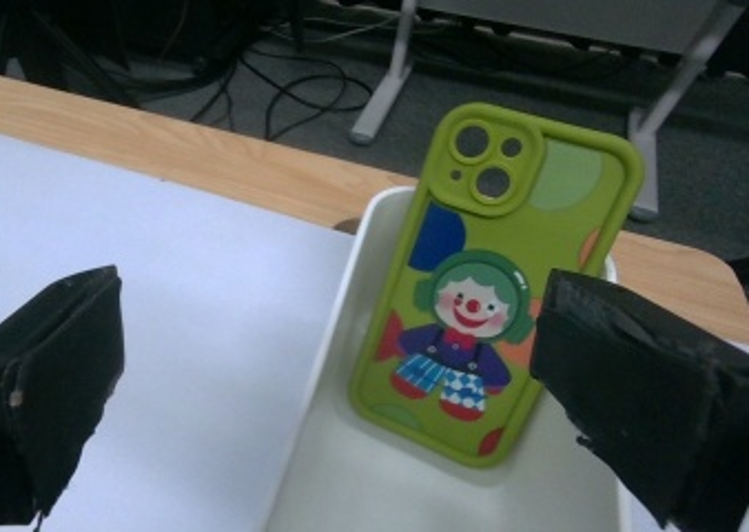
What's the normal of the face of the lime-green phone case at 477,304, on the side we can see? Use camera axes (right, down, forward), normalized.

(-0.18, 0.20, -0.96)

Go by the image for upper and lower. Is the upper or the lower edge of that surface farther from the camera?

lower

